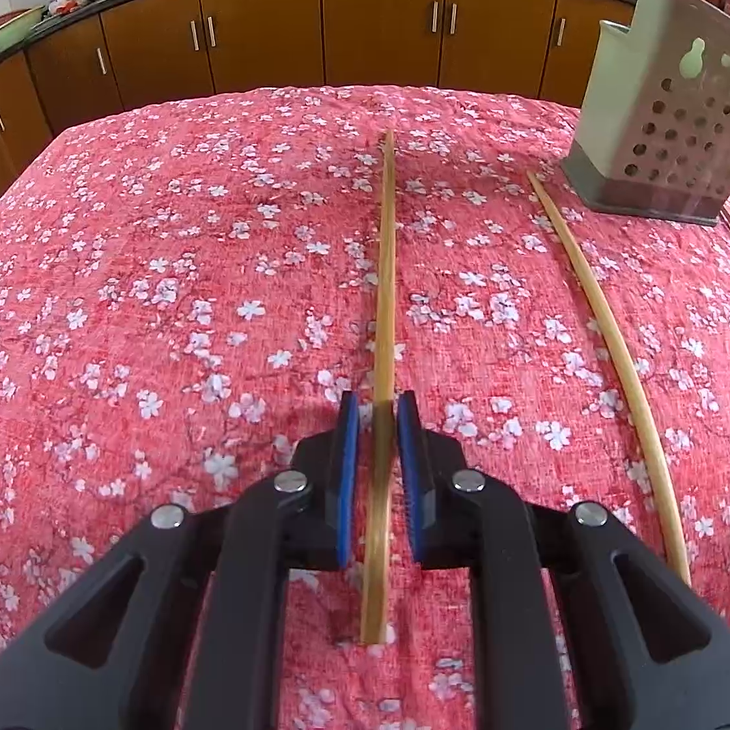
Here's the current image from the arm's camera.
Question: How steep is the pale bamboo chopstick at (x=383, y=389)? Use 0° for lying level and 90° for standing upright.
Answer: 1°

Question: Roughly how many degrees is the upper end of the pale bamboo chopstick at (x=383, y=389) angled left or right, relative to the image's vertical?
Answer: 2° right

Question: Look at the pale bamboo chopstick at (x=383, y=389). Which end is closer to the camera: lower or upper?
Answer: lower

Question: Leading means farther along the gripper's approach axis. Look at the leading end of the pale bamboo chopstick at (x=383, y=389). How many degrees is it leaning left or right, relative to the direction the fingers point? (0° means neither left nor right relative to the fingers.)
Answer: 3° right

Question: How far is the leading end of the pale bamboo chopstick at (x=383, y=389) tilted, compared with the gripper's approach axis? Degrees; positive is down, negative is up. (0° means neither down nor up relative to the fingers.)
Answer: -36

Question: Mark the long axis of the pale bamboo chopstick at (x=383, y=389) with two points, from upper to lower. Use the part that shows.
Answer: (x=390, y=129) and (x=374, y=643)

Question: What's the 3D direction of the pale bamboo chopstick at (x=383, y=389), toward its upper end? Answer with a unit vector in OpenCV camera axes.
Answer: [0.05, -0.86, 0.51]

